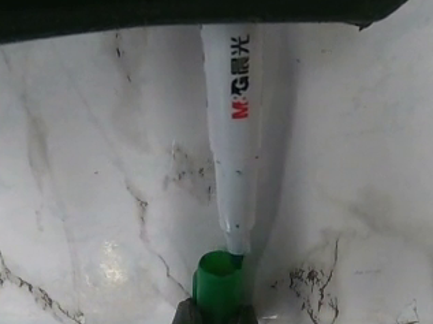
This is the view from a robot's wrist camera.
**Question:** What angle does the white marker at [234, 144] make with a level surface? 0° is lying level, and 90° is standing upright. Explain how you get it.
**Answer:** Ends: upper [231, 24]; lower [238, 255]
Axis, lower to upper (right, down, forward): [-0.05, -0.77, -0.64]
Up: [-0.17, 0.33, -0.93]
Result: 20 degrees

